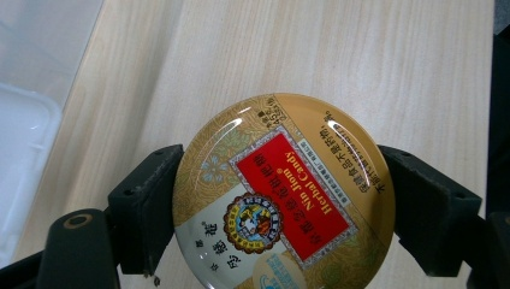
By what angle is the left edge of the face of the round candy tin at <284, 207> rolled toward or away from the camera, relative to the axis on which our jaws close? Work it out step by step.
Normal (right, down, forward): [-0.03, -0.09, -1.00]
Line between the fingertips: [1.00, 0.00, 0.00]
Result: away from the camera by 2°

